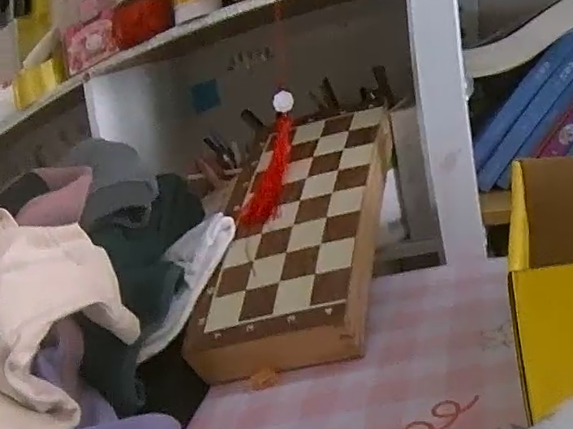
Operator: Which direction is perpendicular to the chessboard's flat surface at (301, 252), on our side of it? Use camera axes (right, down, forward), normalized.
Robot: [-0.38, -0.72, -0.58]
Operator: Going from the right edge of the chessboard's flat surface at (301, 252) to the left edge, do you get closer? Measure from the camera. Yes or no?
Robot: No.
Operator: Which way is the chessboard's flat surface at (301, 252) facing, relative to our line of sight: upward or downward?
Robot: Up.
